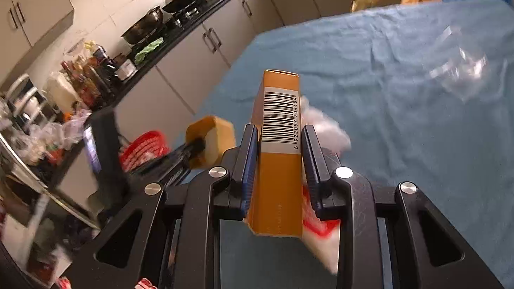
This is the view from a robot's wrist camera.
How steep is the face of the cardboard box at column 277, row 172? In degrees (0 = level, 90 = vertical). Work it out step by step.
Normal (right, down, forward): (0.04, -0.24, -0.97)
Up: (-0.46, -0.56, -0.69)
Result: 38 degrees.
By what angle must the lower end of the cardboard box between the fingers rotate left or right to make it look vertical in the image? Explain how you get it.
Ends: lower column 273, row 236; upper column 283, row 71
Result: Turn it right by 3 degrees.
